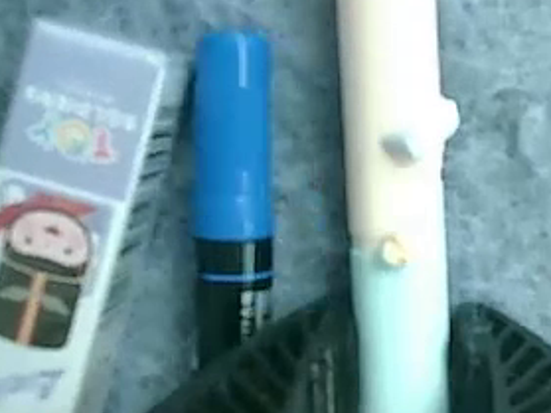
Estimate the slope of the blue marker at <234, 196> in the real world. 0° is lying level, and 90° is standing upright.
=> 3 deg
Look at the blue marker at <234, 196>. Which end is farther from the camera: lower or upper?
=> The lower end
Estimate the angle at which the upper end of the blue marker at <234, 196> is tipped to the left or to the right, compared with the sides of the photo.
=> 0 deg
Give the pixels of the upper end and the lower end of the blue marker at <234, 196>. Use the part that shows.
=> <235, 30> and <232, 365>
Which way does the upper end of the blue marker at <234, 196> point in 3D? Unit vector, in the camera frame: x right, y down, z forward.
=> x=0.01, y=-0.98, z=-0.22
